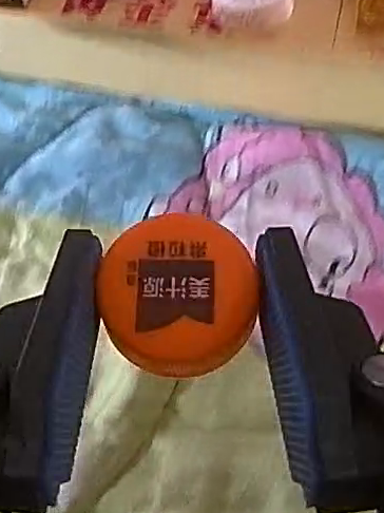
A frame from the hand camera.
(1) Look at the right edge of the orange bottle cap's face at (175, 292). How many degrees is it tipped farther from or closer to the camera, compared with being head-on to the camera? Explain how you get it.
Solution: Normal (right, down, forward): [-0.04, -0.38, -0.92]
Result: closer by 4°
